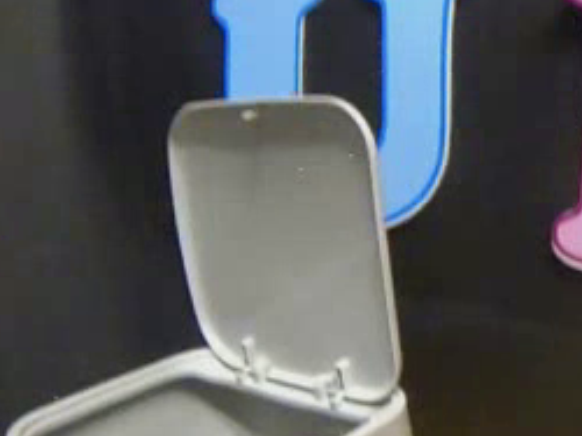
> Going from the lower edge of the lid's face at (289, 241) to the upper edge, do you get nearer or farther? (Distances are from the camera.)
nearer
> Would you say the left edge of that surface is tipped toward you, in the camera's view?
no
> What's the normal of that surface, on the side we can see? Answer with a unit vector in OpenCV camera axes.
[-0.74, 0.24, -0.62]
